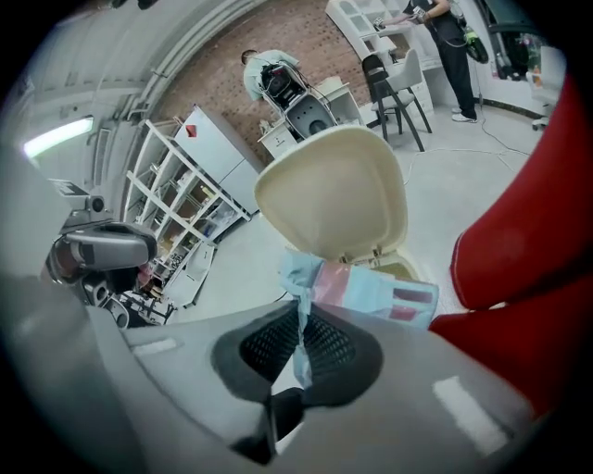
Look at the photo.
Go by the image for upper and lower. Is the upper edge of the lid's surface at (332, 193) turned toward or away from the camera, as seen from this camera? Toward the camera.
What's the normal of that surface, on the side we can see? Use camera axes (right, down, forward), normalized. [-0.11, 0.80, -0.59]
